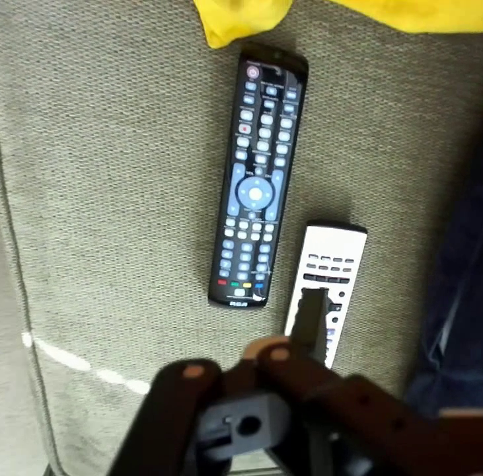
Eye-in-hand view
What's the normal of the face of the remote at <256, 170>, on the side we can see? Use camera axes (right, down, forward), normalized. x=-0.03, y=0.44, z=-0.90
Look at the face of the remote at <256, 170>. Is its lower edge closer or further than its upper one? Further
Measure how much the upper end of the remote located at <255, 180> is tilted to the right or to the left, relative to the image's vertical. 7° to the right
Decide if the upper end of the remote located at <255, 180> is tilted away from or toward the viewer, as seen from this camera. Toward the viewer
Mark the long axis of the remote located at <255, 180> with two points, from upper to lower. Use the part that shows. <272, 47> and <239, 307>
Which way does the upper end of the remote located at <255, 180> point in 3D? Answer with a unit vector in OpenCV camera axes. x=0.10, y=-0.89, z=-0.45
